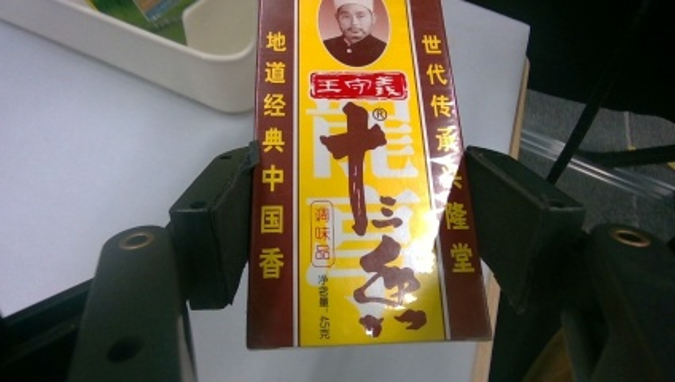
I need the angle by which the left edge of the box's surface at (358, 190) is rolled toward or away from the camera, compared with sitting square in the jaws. toward by 4°
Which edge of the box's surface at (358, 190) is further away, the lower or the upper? upper
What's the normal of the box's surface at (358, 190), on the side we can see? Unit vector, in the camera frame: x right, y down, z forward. (0.07, -0.29, -0.95)
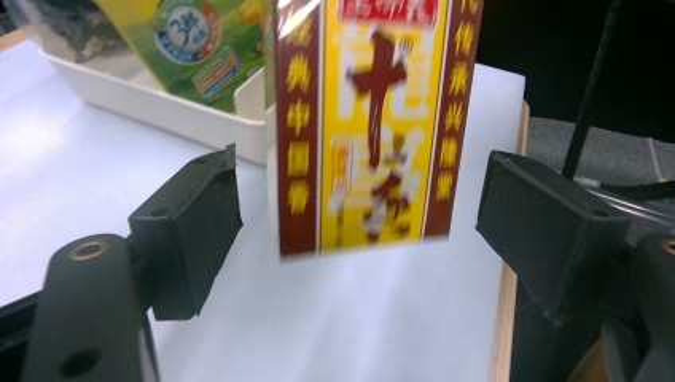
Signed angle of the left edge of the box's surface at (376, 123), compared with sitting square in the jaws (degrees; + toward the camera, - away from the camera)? 14
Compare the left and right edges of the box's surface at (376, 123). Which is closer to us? left
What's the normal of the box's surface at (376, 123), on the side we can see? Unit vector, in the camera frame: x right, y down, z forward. (0.23, 0.27, -0.93)
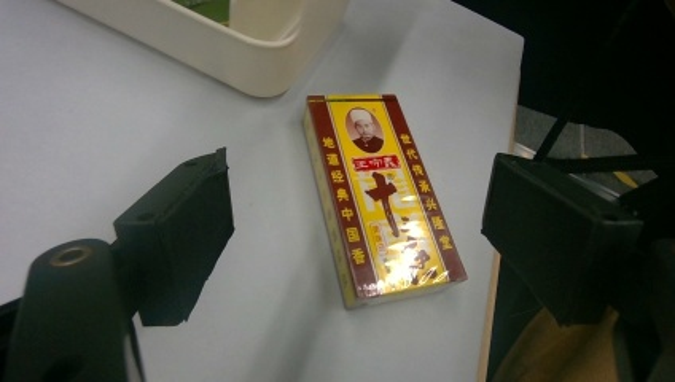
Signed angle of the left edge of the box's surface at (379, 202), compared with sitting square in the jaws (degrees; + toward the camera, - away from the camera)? 13
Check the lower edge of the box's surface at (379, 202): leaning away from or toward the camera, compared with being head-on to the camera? toward
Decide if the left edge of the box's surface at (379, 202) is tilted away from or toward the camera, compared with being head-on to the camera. toward
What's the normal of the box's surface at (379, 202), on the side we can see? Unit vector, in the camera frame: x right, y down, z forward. (0.22, -0.49, -0.84)
